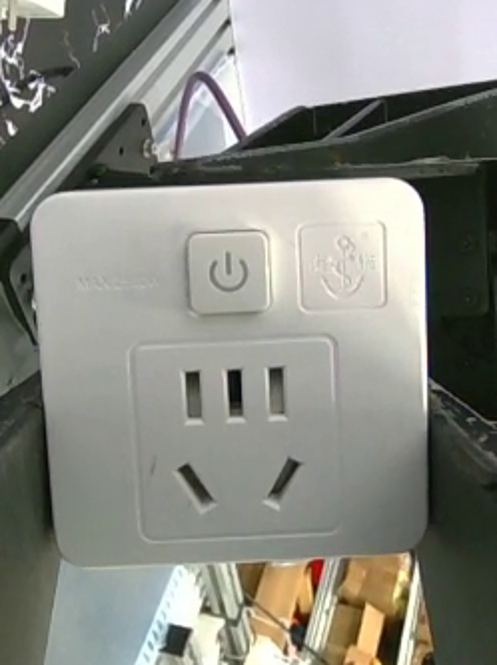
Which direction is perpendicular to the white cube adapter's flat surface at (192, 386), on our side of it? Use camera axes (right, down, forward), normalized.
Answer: (0.04, 0.17, -0.98)
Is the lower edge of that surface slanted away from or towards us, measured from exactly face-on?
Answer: Away.
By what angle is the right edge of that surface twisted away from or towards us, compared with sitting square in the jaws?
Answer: Away by 2 degrees.
